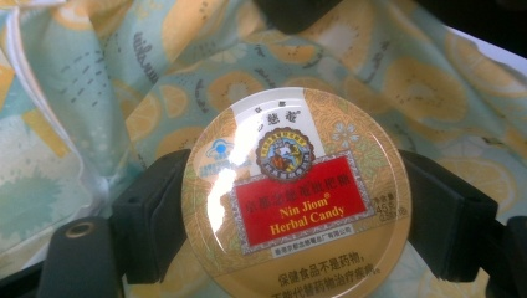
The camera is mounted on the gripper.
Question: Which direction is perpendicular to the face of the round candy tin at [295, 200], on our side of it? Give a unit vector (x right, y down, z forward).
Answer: x=0.00, y=-0.20, z=-0.98

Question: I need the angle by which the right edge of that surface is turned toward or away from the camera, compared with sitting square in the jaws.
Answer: 0 deg

